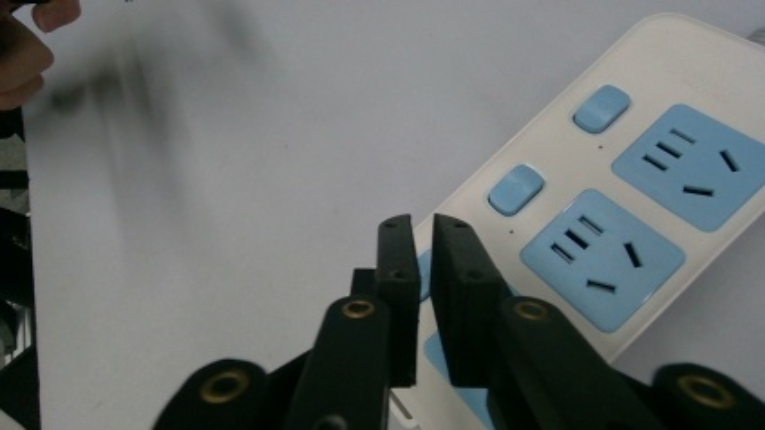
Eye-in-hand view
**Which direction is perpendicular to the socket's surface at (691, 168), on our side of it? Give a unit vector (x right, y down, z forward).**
[-0.27, -0.38, -0.89]

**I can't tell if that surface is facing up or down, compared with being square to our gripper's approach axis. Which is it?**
up

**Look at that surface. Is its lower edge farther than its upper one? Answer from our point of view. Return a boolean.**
false

